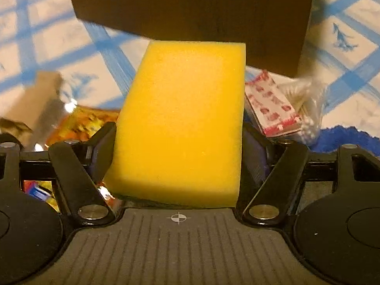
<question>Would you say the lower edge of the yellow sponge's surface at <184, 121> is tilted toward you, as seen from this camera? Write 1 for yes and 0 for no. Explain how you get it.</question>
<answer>Normal (right, down, forward): x=-0.07, y=-0.53, z=-0.84
Result: 1</answer>
